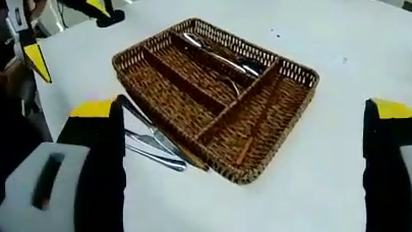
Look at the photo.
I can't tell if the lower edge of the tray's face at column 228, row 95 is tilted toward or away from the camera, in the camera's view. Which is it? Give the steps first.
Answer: Normal (right, down, forward): (-0.05, -0.56, -0.83)
Result: Toward the camera
